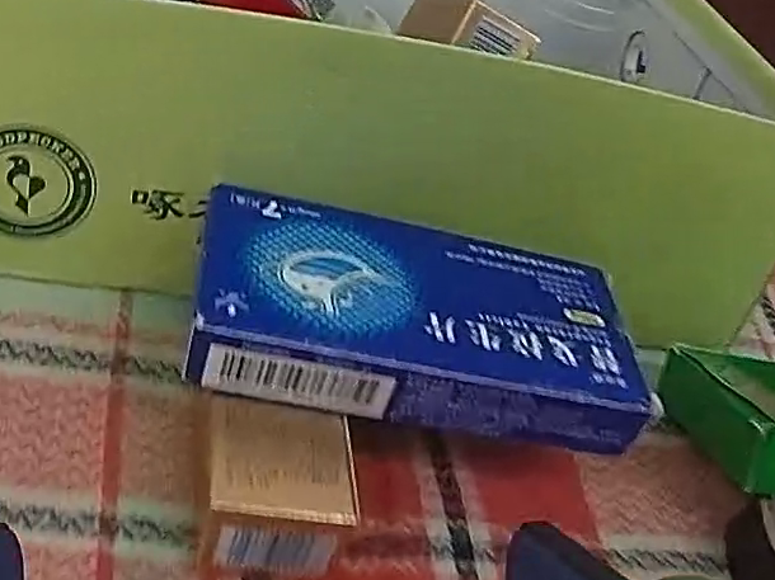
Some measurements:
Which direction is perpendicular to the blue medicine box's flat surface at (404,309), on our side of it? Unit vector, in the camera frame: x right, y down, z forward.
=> (0.30, -0.75, -0.59)
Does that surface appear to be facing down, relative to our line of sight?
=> no
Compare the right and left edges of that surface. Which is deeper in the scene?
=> the right edge
